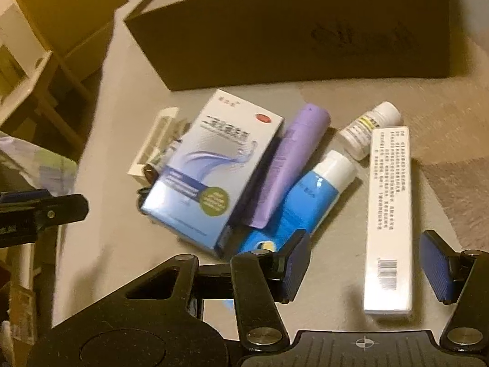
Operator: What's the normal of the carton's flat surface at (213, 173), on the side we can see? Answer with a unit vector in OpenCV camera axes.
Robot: [-0.08, -0.36, -0.93]
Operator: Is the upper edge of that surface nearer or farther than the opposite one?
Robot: Farther.
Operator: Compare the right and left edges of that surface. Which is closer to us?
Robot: Right.
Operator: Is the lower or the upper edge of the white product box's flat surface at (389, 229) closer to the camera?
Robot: Lower.
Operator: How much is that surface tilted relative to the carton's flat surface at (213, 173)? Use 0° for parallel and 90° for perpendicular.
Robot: 25°.
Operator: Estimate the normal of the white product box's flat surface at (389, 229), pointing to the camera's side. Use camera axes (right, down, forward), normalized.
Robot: [-0.44, -0.51, -0.74]
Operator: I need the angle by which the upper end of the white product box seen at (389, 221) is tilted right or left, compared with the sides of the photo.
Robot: 0°.
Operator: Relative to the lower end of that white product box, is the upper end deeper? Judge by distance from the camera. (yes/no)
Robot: Yes.
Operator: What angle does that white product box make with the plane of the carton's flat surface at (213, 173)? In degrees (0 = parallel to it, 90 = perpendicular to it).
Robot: 7°.
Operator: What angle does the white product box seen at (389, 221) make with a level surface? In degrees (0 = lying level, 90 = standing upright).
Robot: 0°.
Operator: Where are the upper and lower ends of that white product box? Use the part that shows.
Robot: (389, 127) and (388, 315)
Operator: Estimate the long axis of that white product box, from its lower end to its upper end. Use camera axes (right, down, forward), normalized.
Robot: [0.22, -0.86, 0.46]
